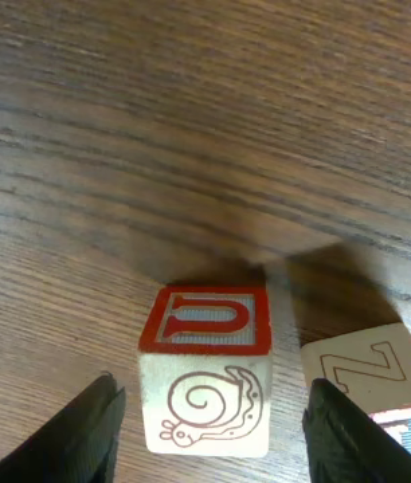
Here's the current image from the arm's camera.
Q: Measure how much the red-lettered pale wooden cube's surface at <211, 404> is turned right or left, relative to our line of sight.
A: 5 deg left.
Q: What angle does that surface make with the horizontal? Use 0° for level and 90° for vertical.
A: 5 deg.
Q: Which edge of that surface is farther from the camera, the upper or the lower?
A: The lower edge.
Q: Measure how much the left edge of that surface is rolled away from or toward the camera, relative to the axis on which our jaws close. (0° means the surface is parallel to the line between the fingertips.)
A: 3 deg away from the camera.
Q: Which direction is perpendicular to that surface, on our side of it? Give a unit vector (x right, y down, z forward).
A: [-0.08, 0.29, -0.95]
